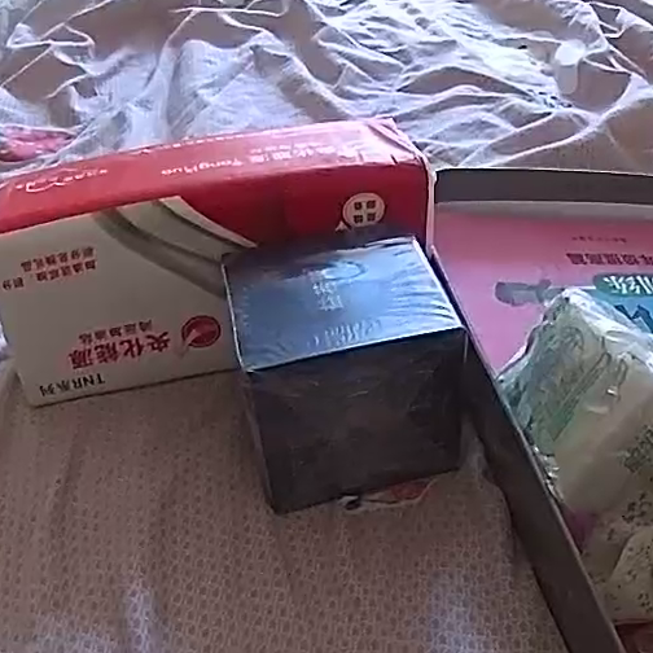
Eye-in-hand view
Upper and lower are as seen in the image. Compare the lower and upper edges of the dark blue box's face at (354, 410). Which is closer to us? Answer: the upper edge
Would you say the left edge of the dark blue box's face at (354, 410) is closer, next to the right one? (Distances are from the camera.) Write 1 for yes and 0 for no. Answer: 1
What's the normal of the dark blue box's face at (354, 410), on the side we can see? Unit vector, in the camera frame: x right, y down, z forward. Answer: [0.22, 0.57, -0.79]
